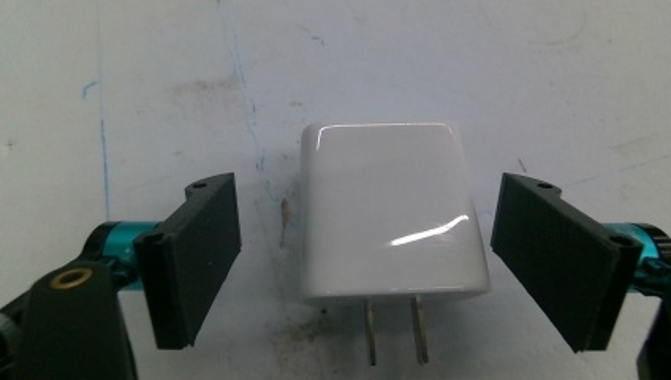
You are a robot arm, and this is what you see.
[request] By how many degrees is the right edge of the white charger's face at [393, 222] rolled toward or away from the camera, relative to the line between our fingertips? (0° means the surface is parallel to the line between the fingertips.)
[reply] 0 deg
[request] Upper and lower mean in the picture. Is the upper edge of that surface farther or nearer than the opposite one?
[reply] farther
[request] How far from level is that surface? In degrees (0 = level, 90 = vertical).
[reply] 2 deg
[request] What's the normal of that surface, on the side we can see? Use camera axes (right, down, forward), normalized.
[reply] [0.00, -0.44, -0.90]
